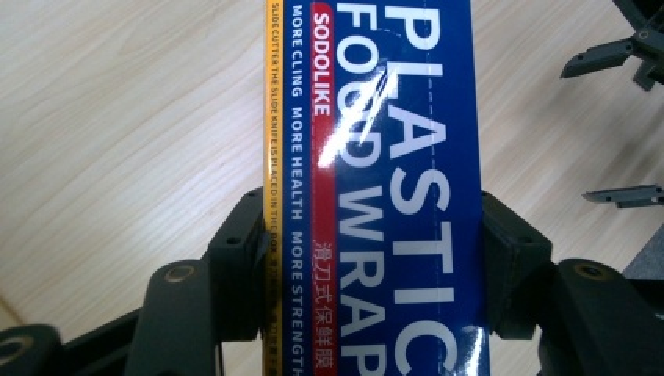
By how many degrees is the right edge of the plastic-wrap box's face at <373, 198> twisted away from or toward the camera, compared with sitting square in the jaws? away by 1°
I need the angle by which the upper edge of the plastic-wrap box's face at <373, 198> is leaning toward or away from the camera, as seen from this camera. away by 5°
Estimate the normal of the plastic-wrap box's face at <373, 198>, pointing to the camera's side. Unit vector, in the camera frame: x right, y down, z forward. x=0.02, y=-0.12, z=-0.99
